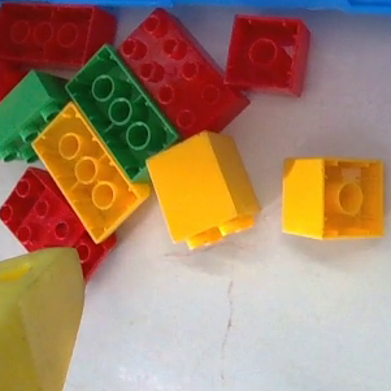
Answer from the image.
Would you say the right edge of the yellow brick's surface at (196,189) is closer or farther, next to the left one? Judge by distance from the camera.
Closer.
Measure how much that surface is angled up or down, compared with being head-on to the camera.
Down by 2 degrees.
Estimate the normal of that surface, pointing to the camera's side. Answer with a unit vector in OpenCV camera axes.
[-0.41, 0.04, -0.91]
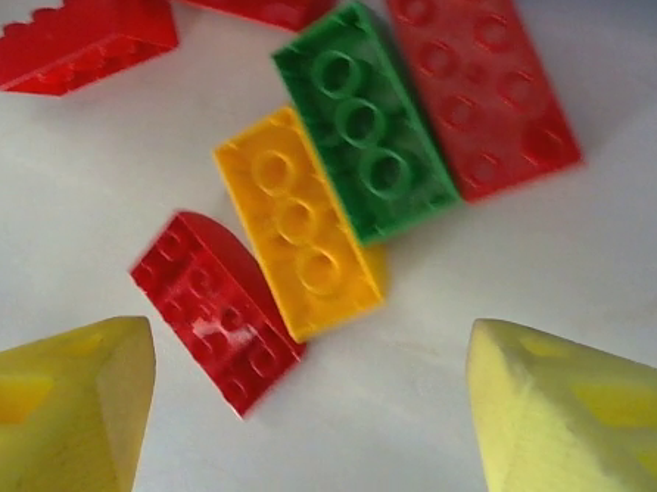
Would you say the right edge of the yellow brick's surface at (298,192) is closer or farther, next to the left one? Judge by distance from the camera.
Closer.
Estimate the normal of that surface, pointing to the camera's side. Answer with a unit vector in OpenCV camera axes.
[-0.34, 0.17, -0.92]
